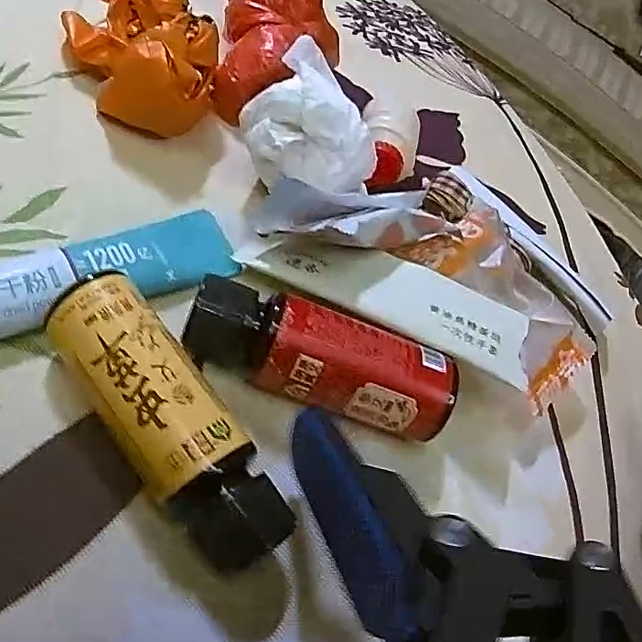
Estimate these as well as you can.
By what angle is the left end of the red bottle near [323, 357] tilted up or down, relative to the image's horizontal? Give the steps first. Ends: left [192, 305]; right [452, 408]
Result: Up by 22°
